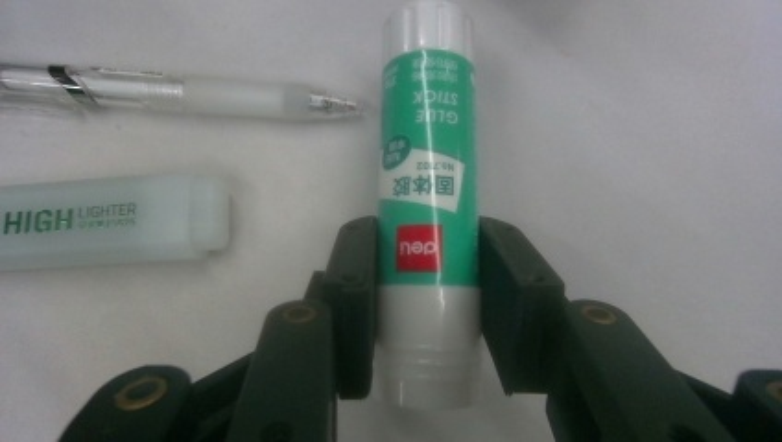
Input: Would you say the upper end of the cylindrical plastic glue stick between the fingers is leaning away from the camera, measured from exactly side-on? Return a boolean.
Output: True
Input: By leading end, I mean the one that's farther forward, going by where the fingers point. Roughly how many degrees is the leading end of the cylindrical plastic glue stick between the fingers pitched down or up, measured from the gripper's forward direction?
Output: 63° up.
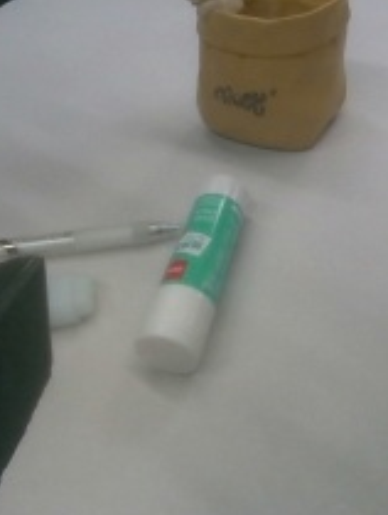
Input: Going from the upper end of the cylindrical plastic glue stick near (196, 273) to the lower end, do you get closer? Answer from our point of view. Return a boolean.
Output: True
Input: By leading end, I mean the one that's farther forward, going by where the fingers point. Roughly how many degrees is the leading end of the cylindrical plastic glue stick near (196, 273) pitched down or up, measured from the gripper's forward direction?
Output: 30° up.
